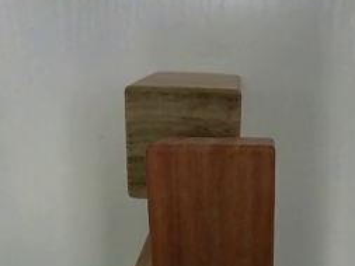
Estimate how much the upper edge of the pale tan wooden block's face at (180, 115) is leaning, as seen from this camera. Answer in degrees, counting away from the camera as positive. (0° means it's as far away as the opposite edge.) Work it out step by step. Normal (right, down, forward): [-0.15, 0.19, -0.97]
Result: -9
